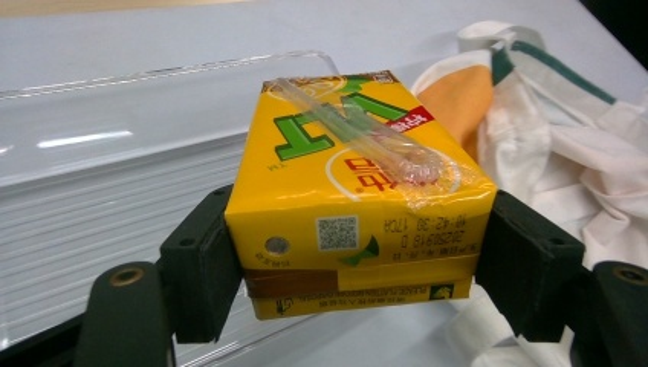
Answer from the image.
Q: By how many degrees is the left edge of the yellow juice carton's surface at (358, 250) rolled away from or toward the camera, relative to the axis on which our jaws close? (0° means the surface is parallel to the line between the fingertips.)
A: 2° toward.
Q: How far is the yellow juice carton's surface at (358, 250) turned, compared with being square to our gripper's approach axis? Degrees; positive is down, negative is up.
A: 10
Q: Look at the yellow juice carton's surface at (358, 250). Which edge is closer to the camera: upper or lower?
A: Upper.
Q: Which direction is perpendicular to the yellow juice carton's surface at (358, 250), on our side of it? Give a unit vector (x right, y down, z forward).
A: [0.04, 0.45, -0.89]
